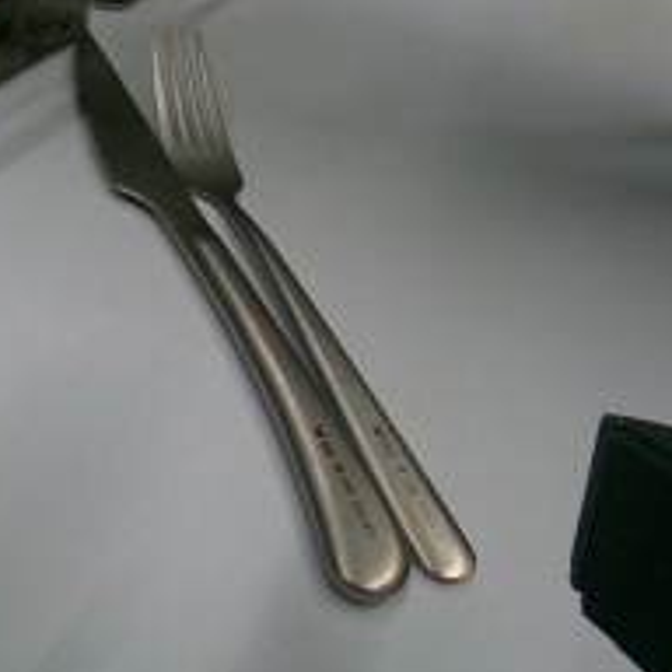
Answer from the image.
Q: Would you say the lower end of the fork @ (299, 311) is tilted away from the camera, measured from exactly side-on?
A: Nope
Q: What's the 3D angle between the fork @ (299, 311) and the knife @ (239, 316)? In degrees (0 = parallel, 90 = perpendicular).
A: 3°
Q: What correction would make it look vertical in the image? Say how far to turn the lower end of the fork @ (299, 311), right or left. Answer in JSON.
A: {"turn": "left", "degrees": 31}
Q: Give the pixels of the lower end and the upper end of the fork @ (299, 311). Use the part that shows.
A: (460, 578) and (140, 49)
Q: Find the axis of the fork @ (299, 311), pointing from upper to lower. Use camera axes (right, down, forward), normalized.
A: (0.43, 0.71, -0.56)
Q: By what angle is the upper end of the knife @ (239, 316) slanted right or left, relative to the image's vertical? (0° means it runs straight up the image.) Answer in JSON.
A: {"direction": "left", "degrees": 32}
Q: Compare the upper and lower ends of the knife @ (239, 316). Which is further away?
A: Upper
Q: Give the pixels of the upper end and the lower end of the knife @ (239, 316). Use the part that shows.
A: (70, 44) and (406, 586)
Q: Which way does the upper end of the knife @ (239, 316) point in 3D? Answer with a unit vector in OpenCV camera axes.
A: (-0.48, -0.70, 0.53)
